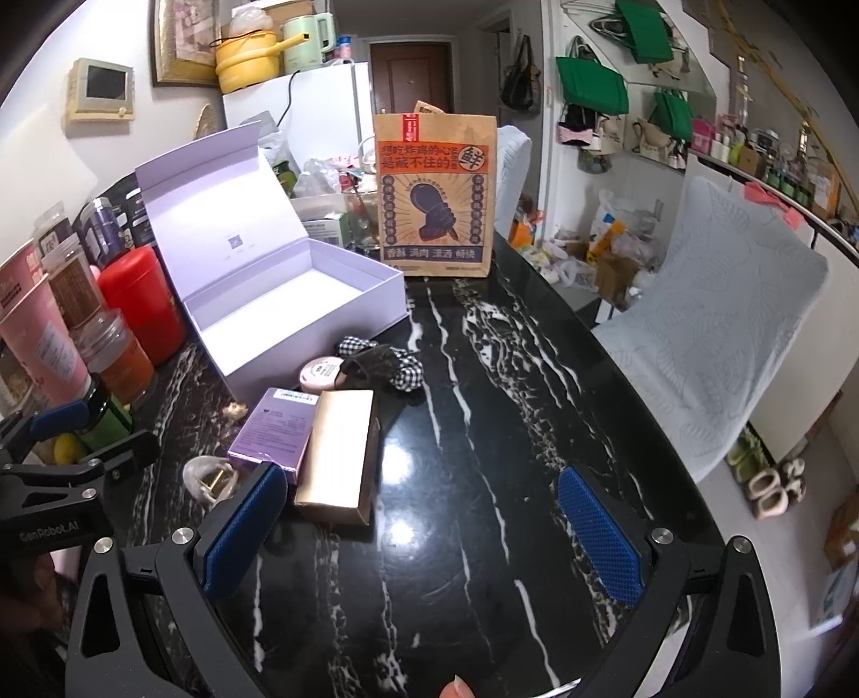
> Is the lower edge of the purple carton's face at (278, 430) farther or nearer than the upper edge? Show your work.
Normal (right, down, forward): (0.22, -0.89, -0.39)
Result: nearer
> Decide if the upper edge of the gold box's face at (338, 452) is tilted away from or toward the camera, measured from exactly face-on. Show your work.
Normal (right, down, forward): (-0.04, -0.76, -0.65)
Result: away
